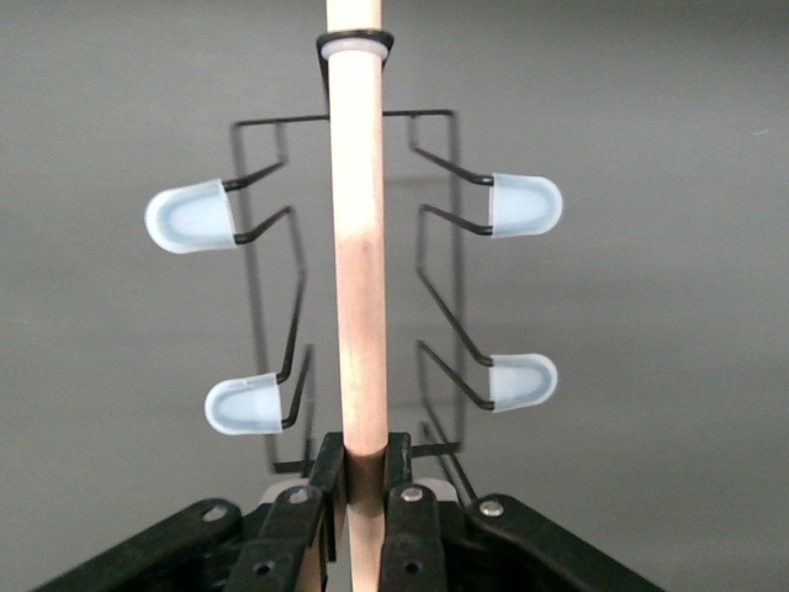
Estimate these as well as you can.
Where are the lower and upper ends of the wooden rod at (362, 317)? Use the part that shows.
(368, 591) and (357, 51)

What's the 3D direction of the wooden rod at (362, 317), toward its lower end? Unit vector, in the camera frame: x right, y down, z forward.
x=0.01, y=0.98, z=0.19

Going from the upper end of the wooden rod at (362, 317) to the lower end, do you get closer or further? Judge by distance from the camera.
Further.

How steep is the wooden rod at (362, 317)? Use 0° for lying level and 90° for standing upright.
3°.

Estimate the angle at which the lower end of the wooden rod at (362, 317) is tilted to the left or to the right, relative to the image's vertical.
To the right by 1°.

